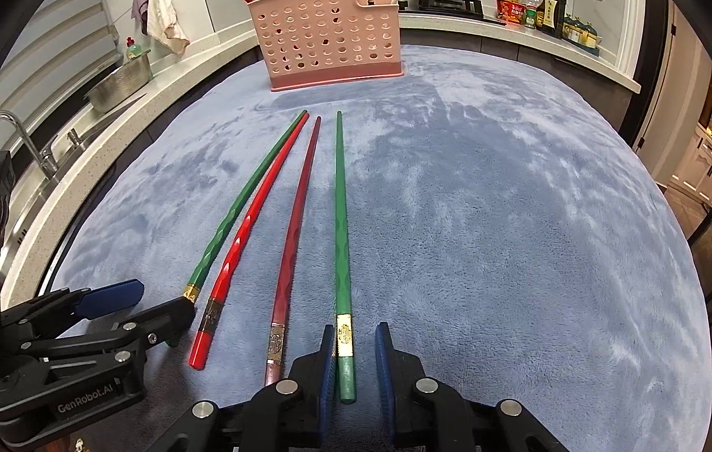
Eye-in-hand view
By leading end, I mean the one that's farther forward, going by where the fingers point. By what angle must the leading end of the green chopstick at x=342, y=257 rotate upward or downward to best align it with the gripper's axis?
turn it 42 degrees down

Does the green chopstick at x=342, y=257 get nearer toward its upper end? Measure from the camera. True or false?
false

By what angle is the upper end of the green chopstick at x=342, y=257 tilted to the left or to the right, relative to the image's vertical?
2 degrees left

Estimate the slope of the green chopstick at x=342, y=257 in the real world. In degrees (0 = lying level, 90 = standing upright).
0 degrees

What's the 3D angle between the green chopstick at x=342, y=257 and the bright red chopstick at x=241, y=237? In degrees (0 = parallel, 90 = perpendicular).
12 degrees

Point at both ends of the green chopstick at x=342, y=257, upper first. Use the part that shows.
x=339, y=111 and x=347, y=403

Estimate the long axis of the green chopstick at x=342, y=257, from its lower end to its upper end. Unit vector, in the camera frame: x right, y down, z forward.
[-0.05, -0.75, 0.66]

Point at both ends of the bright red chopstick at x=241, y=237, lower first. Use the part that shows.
x=195, y=369 and x=307, y=112

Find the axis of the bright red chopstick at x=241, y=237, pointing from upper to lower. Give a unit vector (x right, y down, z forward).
[-0.15, 0.77, -0.62]

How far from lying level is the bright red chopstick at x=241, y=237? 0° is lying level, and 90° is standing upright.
0 degrees

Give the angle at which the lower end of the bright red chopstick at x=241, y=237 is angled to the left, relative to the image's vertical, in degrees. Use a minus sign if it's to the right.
24

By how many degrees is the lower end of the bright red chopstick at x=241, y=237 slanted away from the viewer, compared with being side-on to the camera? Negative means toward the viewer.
-39

